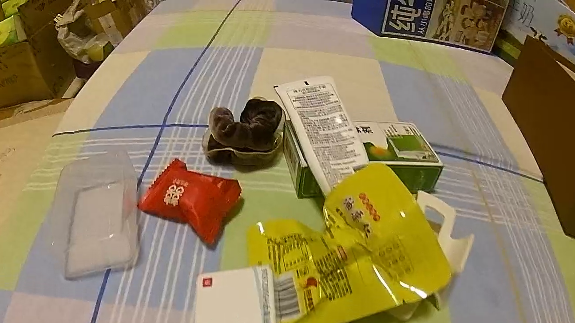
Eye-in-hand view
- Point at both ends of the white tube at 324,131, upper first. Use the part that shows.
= 298,76 and 347,187
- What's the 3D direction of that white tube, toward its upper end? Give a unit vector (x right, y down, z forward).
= (-0.27, -0.82, 0.50)
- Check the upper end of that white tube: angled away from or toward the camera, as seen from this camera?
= away
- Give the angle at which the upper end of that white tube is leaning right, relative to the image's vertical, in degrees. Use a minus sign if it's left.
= -24
